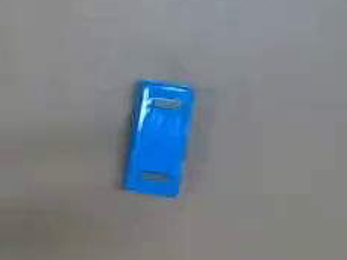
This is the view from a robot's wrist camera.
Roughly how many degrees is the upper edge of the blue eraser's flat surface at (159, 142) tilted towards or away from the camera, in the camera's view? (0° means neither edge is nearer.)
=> 10° towards
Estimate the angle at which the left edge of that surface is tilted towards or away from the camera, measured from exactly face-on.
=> 2° towards
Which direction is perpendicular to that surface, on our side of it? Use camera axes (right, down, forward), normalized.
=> x=0.06, y=0.16, z=-0.99
